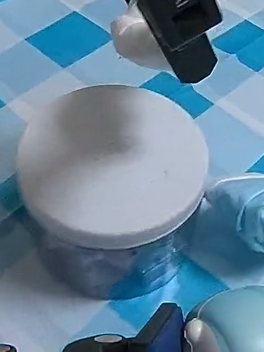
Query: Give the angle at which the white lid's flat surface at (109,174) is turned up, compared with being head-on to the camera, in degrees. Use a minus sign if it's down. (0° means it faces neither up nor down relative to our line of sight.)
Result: 37
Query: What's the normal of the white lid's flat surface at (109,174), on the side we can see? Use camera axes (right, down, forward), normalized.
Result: [0.03, -0.60, -0.80]
